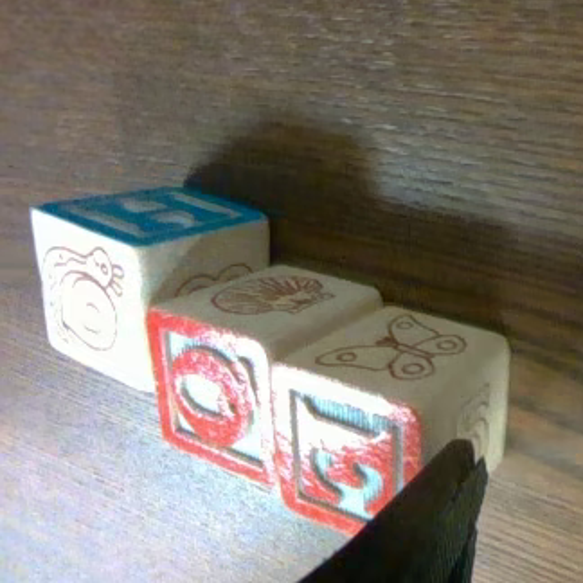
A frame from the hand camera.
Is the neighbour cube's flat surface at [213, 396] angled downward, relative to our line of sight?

yes

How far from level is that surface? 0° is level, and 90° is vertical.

2°

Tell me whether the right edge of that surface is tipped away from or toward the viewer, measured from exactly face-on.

toward

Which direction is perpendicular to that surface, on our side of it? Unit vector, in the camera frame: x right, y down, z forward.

[-0.71, 0.25, -0.66]

